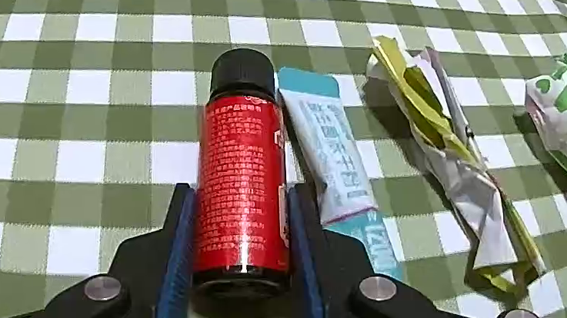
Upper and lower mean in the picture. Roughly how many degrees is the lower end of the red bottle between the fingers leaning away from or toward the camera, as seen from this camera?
31 deg toward
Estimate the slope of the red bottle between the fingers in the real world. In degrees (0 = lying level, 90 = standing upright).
0 deg
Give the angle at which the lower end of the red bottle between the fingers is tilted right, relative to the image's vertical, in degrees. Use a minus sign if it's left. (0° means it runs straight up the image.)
-2
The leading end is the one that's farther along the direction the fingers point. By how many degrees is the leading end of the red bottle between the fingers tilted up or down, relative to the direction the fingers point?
35 deg up
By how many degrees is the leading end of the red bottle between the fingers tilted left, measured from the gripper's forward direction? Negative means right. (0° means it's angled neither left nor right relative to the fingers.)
-2
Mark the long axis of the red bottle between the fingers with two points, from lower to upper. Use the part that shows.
237,301 and 247,48
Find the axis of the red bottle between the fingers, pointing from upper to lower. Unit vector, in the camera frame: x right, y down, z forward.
[0.02, 0.86, -0.51]
